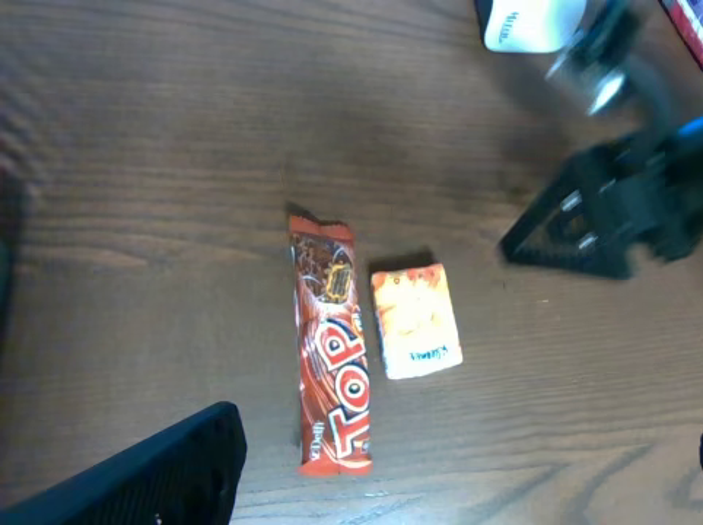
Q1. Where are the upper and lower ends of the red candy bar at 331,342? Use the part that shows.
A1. 325,215 and 339,478

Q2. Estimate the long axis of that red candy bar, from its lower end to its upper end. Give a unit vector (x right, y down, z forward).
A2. [-0.06, -0.97, 0.24]

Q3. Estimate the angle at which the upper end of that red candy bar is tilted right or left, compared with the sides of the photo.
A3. 3° left.

